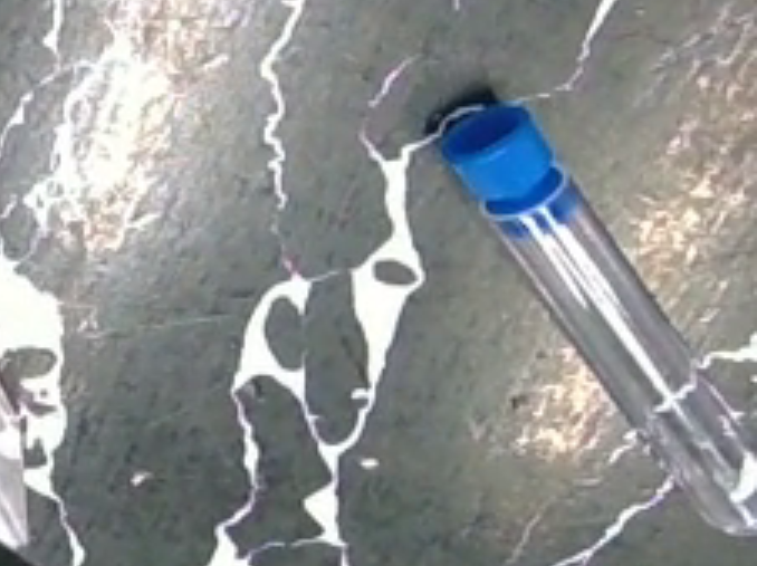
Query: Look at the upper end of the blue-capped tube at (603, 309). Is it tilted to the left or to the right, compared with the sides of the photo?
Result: to the left
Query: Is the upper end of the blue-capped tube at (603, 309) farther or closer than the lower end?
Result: closer
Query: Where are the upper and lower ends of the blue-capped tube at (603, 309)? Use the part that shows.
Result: (478, 107) and (744, 534)
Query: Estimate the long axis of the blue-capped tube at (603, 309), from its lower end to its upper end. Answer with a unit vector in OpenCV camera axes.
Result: [-0.41, -0.66, -0.63]
